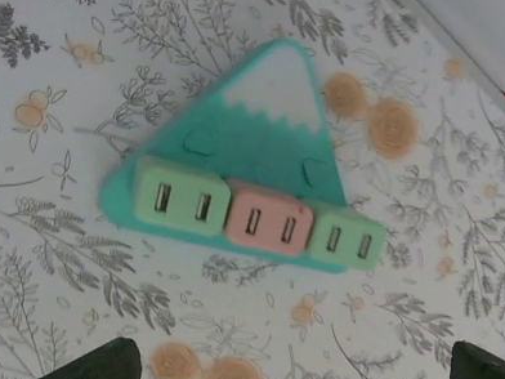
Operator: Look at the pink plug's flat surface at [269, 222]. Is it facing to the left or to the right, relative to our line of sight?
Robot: right
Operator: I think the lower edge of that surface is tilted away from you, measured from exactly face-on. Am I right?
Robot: yes
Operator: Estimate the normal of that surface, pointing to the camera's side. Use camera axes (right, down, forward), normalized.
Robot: [0.24, 0.17, -0.95]
